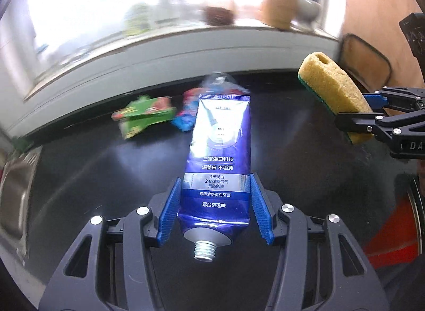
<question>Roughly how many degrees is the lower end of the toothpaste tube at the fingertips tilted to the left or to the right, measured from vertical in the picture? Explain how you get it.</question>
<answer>Ends: lower (207, 261); upper (225, 93)
Result: left by 6 degrees</answer>
